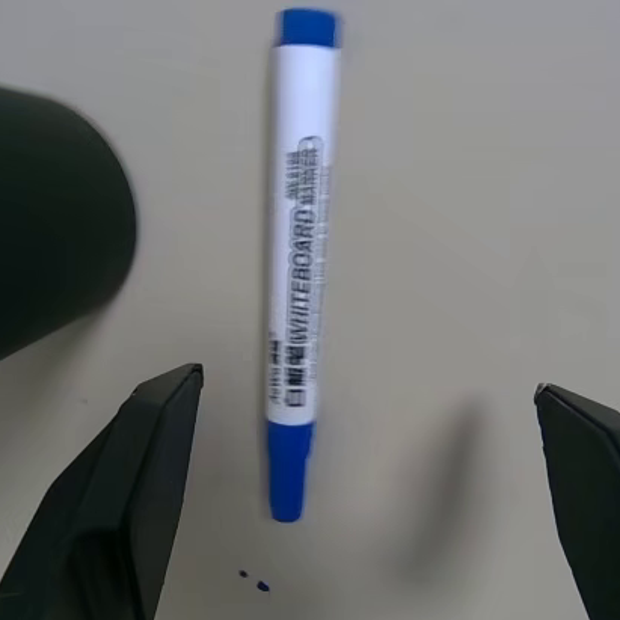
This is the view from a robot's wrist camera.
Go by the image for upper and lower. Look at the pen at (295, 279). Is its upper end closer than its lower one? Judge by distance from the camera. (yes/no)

yes

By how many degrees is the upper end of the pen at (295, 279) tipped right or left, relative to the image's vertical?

3 degrees right

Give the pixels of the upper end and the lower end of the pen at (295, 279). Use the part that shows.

(307, 8) and (284, 522)

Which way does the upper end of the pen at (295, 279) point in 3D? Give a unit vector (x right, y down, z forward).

(0.05, -0.96, -0.26)

